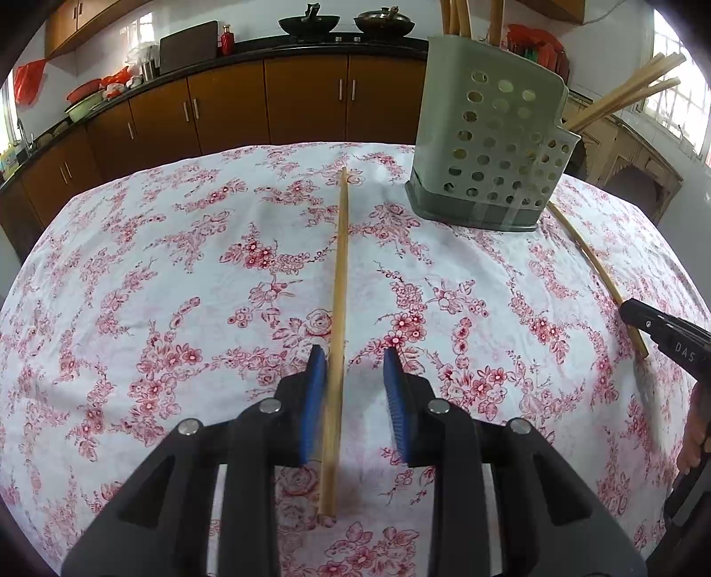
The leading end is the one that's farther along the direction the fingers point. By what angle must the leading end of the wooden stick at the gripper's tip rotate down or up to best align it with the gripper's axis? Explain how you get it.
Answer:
Ends: upper (347, 167); lower (329, 516)
Axis, lower to upper (right, down, forward): x=0.01, y=-0.76, z=0.65
Fingers: x=-0.01, y=-0.26, z=0.97
Result: Turn it down by 34°.
